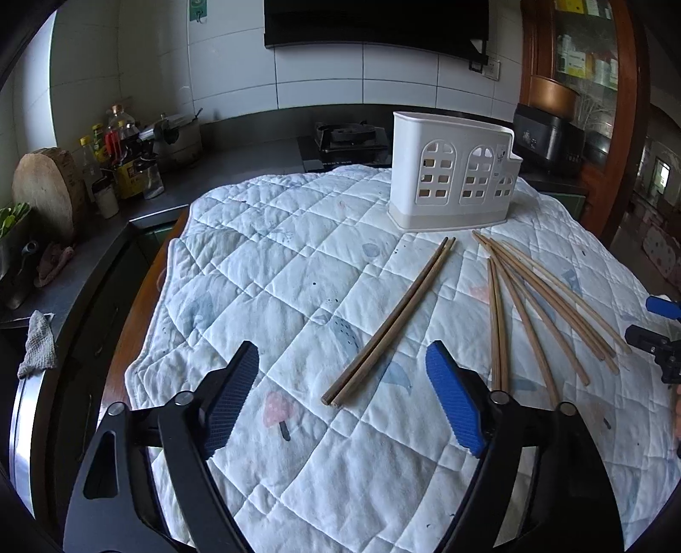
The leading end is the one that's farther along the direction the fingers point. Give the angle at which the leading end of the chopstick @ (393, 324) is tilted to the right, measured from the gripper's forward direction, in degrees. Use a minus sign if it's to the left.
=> 40
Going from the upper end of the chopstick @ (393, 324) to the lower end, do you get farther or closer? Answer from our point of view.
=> closer
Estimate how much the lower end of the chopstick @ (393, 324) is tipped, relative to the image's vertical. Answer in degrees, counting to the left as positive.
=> 36
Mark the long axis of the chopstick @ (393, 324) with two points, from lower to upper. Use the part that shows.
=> (327, 406) and (452, 237)
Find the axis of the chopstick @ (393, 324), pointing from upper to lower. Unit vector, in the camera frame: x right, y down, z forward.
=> x=-0.60, y=0.54, z=-0.59
